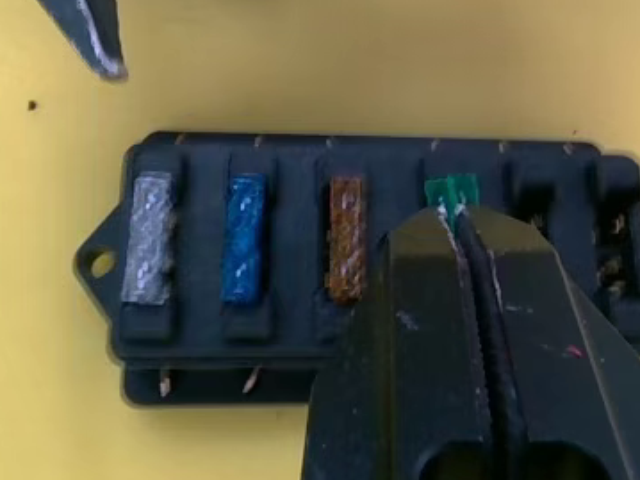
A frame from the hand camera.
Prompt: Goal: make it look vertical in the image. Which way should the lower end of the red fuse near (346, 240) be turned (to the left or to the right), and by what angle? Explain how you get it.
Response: Ends: lower (345, 304); upper (348, 177)
Result: turn it 1 degree to the right

